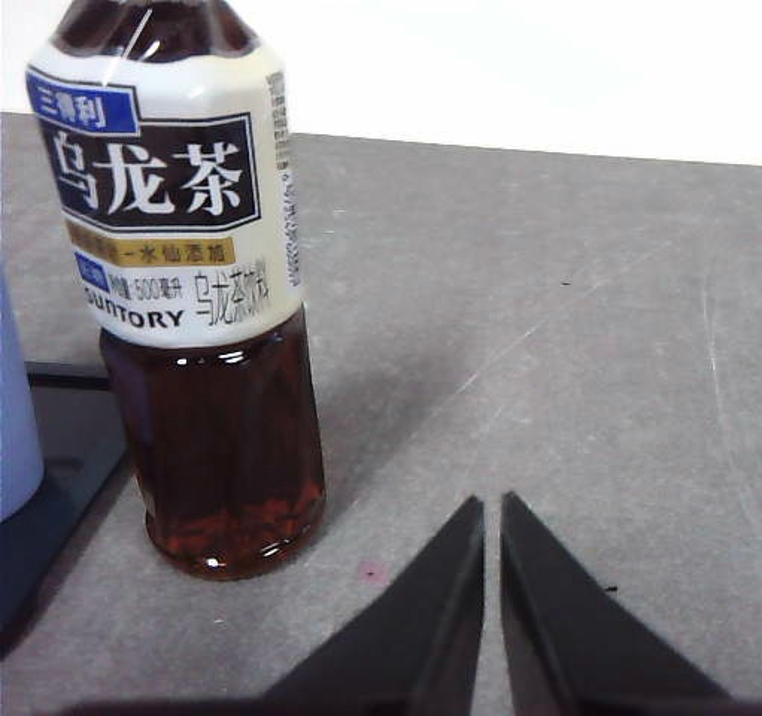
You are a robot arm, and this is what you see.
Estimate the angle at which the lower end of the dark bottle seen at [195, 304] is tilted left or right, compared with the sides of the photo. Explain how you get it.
Ends: lower [253, 574]; upper [130, 0]
Result: right by 12 degrees

